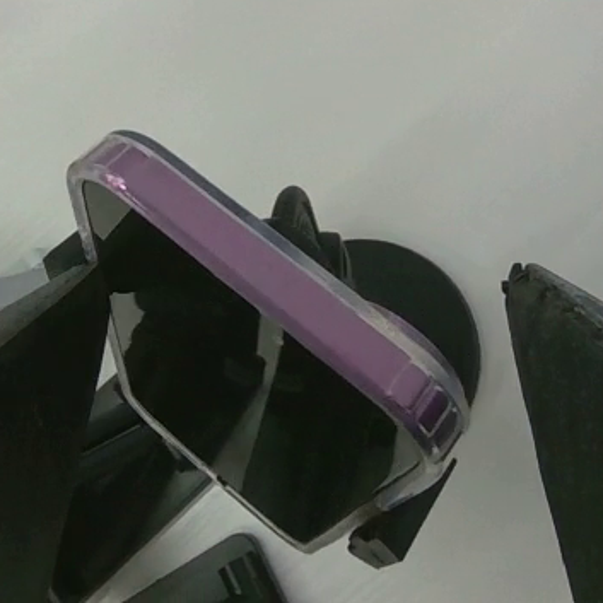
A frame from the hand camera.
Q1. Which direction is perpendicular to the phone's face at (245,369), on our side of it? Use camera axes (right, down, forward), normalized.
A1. x=-0.57, y=0.66, z=-0.49

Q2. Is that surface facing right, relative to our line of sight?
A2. No.

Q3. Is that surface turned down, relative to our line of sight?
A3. Yes.

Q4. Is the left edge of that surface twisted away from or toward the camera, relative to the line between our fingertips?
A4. Away.

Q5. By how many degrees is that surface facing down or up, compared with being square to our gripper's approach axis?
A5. 6 degrees up.

